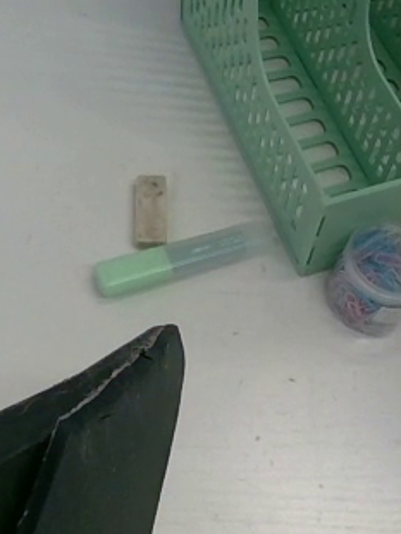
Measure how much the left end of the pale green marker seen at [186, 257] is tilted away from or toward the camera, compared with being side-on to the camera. 17 deg toward
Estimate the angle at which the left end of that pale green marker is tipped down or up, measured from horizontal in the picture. 16 deg down
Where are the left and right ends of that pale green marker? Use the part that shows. [95, 284] and [273, 232]
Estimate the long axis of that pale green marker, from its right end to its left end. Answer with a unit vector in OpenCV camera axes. [-0.91, 0.28, -0.30]
